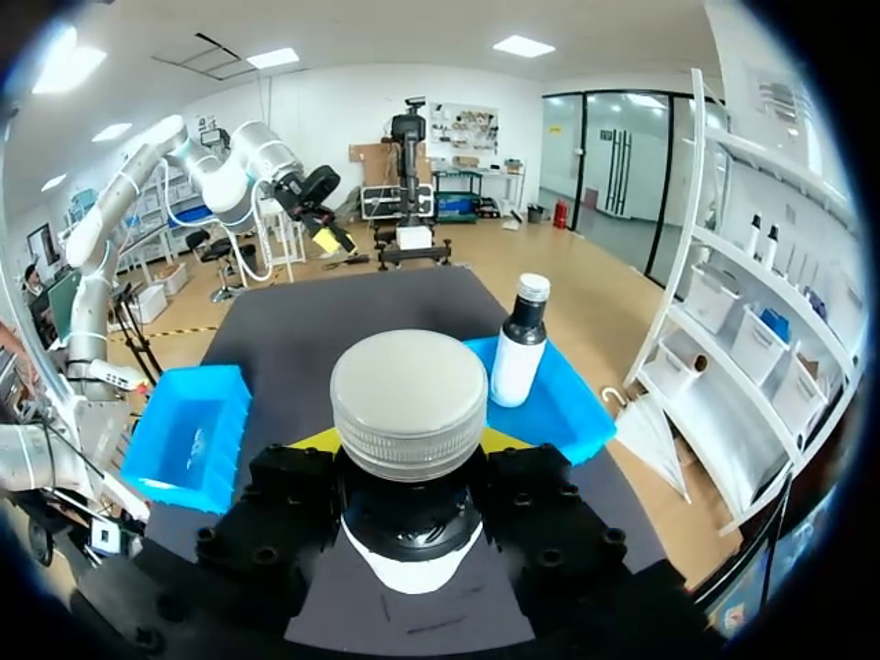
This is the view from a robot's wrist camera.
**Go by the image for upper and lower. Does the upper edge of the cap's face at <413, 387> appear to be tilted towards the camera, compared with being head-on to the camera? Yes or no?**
no

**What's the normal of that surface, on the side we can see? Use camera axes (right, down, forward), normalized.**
[0.04, -0.73, -0.69]

